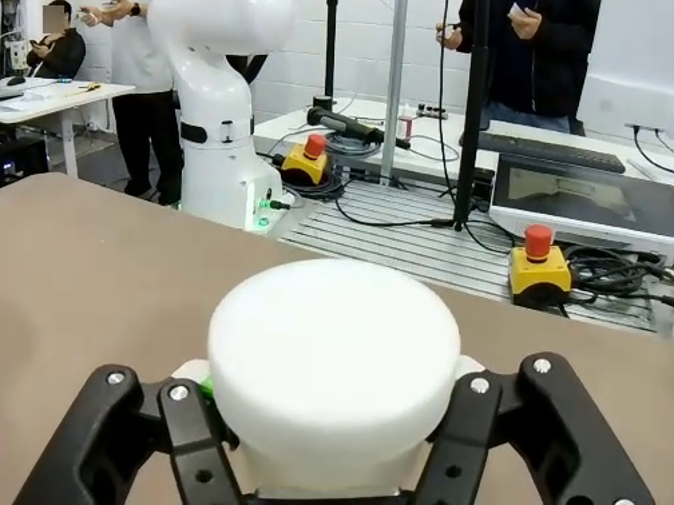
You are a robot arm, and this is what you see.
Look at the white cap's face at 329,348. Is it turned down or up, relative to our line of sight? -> up
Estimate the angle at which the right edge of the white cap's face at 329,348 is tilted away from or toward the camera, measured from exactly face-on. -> toward by 5°
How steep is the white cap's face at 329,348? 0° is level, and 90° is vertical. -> 8°
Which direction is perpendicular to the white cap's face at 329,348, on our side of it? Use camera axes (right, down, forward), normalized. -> (-0.06, -0.83, -0.56)
